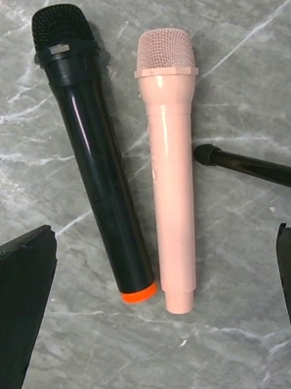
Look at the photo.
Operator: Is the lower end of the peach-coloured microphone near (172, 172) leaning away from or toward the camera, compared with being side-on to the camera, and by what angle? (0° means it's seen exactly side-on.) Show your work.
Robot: Ends: lower (180, 313); upper (163, 28)
Axis, upper to lower (right, down, forward): x=0.07, y=0.96, z=0.27
Result: away from the camera by 14°
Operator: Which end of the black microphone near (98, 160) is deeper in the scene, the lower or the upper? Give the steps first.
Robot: Ends: upper (52, 5); lower (140, 301)
Axis, lower to upper (right, down, forward): x=-0.26, y=-0.94, z=-0.24
Result: the lower end
